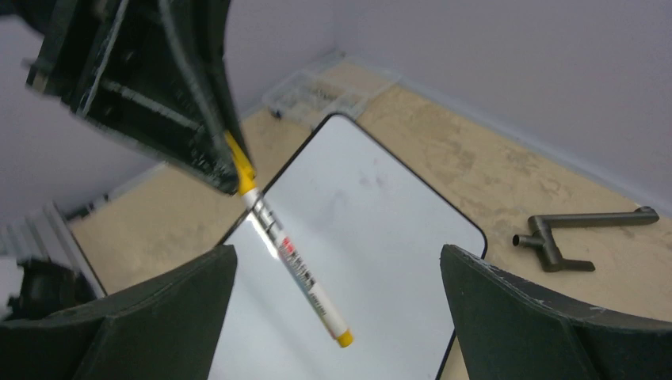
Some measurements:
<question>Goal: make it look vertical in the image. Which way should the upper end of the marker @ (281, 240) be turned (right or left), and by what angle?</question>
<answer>turn it 31° right</answer>
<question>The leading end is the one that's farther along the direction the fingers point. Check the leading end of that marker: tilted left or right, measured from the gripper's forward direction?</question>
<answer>left</answer>
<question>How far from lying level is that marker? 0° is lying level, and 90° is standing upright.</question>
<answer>33°</answer>
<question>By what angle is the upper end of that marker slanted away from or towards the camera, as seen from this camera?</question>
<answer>0°</answer>
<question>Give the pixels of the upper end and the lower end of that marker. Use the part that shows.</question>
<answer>(219, 135) and (345, 347)</answer>
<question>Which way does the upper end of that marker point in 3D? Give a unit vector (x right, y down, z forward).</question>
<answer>[-0.52, -0.86, 0.04]</answer>
